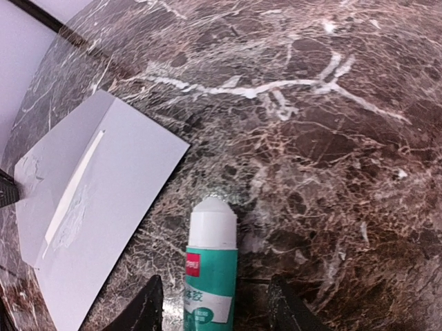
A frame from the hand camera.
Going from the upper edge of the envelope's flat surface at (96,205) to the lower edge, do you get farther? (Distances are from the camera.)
no

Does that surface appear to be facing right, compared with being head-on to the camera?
no

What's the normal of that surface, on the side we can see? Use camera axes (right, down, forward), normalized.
(-0.42, -0.29, -0.86)

